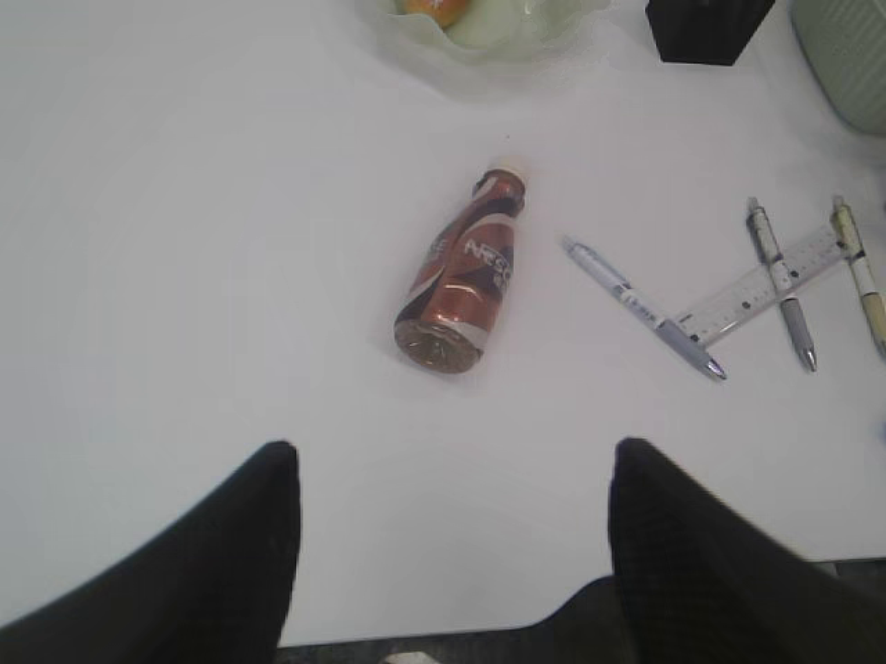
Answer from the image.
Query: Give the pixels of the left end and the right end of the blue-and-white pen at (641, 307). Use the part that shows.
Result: (564, 238) and (723, 381)
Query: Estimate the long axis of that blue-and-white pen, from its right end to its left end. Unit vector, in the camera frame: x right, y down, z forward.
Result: (-0.69, -0.69, 0.22)
